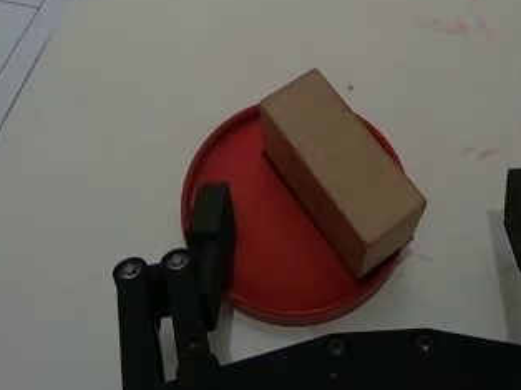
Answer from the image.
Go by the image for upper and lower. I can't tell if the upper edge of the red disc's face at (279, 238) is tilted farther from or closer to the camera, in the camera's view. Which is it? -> Farther from the camera.
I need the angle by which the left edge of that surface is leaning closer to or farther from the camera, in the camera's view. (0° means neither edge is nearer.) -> 0°.
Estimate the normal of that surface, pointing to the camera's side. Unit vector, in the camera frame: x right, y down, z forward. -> [-0.02, -0.39, -0.92]
